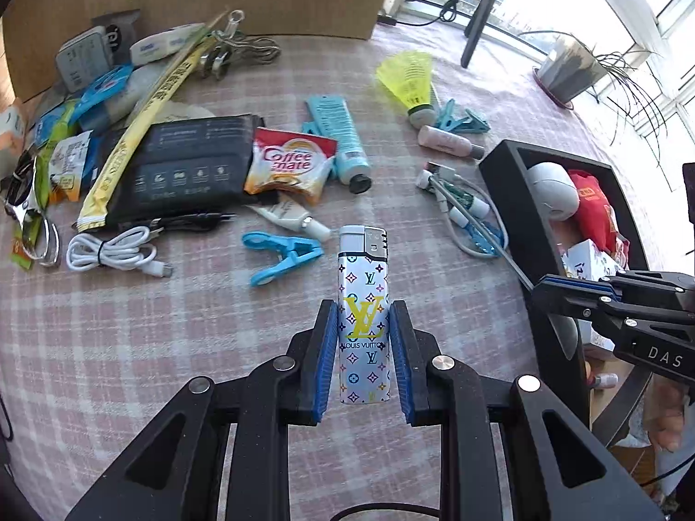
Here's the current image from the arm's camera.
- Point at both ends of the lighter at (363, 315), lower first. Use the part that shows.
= (364, 404) and (363, 225)
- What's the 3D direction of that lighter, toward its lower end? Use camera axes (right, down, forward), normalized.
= (-0.01, 0.98, -0.21)
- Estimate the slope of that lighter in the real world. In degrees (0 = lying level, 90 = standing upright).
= 4 degrees
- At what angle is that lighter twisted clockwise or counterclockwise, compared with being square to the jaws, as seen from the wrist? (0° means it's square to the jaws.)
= 0 degrees
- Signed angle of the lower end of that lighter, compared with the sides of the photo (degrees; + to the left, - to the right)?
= 0
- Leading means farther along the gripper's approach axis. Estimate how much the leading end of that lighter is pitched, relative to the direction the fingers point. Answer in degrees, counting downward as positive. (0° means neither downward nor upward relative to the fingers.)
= -57
